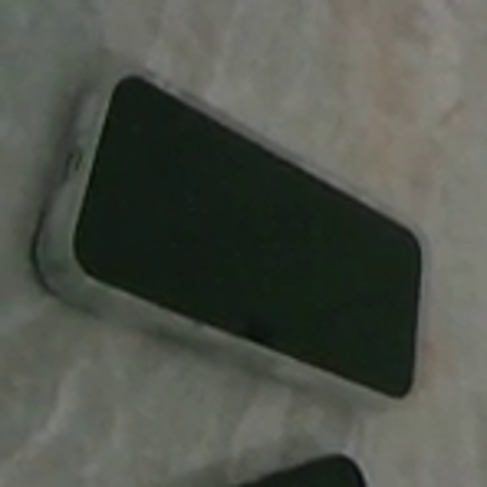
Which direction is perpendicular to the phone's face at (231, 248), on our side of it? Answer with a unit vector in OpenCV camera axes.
(0.73, -0.24, -0.63)
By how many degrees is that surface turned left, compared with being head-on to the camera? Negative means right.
-49
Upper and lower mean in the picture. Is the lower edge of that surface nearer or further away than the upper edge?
Nearer.
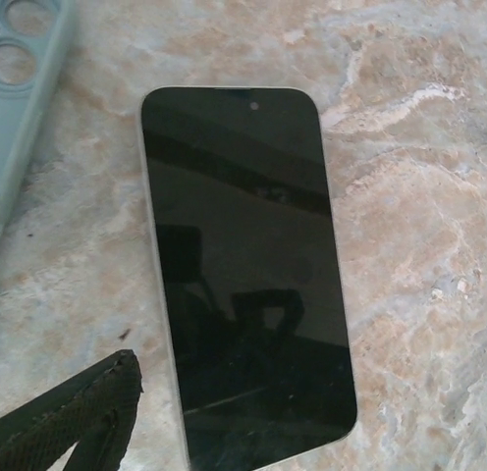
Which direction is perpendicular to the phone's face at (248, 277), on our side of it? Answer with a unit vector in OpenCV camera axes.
(0.21, -0.04, -0.98)
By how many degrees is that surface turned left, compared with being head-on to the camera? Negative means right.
-13
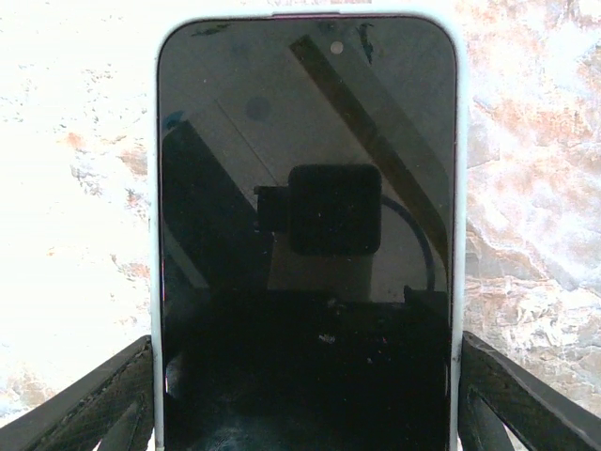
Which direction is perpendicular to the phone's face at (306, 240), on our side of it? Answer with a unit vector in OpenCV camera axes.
(-0.03, 0.02, -1.00)
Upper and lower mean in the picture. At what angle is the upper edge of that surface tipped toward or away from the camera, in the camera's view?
4 deg toward.
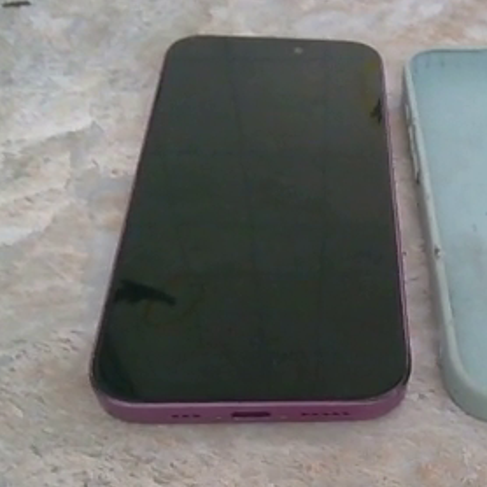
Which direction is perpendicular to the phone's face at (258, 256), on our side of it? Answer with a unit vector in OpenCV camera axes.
(-0.07, -0.71, -0.70)
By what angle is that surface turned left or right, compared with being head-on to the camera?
4 deg left.
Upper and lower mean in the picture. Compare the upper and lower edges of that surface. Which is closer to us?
Lower.
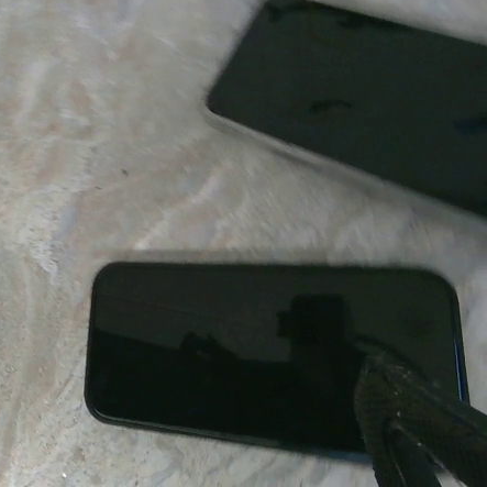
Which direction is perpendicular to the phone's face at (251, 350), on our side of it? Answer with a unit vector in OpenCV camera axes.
(-0.12, -0.15, -0.98)
